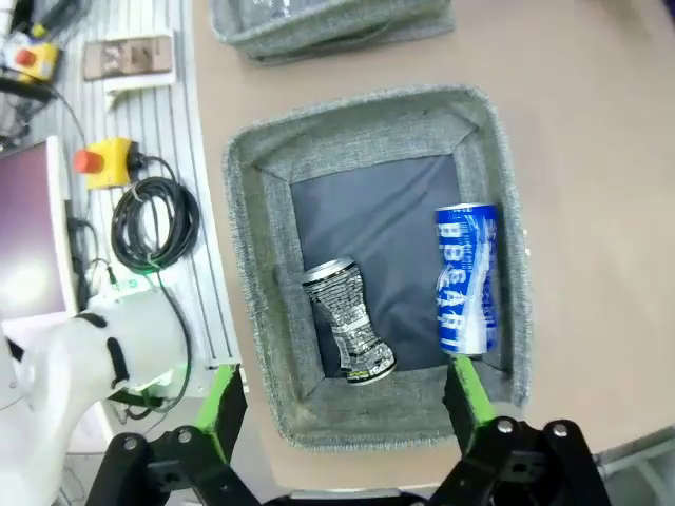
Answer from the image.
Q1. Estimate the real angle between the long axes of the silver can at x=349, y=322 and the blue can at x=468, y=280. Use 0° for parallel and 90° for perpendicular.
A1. 19°

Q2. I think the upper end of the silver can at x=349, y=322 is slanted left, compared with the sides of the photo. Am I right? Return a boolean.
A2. true

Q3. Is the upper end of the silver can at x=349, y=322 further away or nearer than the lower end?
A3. nearer

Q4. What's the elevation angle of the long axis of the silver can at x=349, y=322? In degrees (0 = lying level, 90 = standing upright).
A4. 5°

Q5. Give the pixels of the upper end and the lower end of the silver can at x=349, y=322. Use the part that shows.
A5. x=323, y=263 and x=374, y=381

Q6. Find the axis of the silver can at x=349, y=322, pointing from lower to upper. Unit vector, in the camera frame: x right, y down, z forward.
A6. [-0.39, -0.92, -0.09]

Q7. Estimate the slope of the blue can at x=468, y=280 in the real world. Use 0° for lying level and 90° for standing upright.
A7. 5°

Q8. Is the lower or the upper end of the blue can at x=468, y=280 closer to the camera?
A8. upper

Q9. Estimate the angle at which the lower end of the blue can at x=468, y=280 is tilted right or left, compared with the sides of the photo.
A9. 1° left

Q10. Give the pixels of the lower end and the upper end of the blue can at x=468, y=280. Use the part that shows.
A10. x=466, y=356 and x=468, y=203

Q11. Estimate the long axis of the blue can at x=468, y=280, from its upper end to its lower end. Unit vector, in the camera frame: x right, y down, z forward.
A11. [0.07, 0.98, 0.17]

